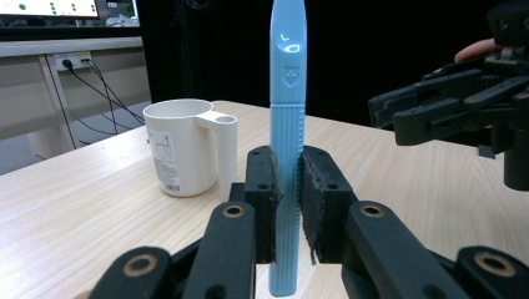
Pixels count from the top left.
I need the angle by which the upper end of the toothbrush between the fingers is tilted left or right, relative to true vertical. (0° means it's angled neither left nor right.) 3° left.
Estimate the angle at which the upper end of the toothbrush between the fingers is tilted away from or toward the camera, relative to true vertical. 7° away from the camera.
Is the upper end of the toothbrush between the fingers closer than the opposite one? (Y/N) Y
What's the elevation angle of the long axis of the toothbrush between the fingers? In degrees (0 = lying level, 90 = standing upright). 82°.
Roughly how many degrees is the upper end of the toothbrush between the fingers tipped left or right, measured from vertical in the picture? 0°.
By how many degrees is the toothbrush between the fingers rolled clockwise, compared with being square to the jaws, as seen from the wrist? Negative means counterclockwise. -1
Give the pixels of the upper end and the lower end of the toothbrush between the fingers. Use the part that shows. 289,0 and 288,296
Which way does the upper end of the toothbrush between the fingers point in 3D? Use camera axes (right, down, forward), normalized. (-0.02, -0.95, -0.30)
